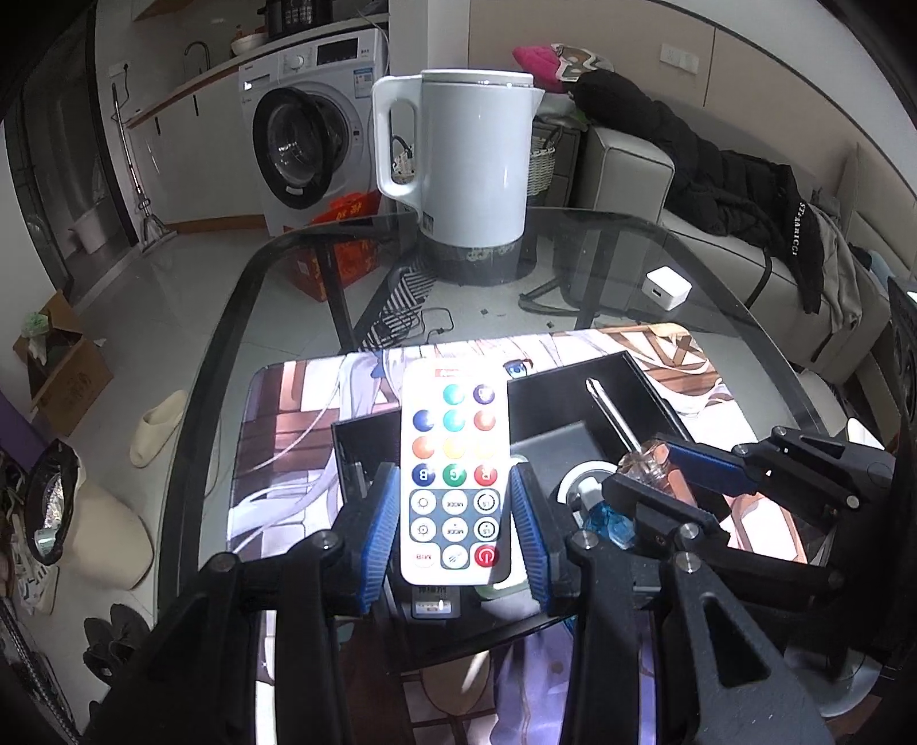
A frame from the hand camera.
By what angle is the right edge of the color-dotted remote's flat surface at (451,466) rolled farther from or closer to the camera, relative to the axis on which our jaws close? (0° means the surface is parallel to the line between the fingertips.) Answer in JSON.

{"direction": "none", "degrees": 0}

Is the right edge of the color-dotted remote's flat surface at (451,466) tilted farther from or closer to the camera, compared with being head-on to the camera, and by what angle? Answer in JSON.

{"direction": "none", "degrees": 0}

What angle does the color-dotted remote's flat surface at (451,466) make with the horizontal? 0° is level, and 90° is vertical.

22°.

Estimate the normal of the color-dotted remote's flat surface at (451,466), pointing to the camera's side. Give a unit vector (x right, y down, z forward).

[0.02, -0.34, -0.94]

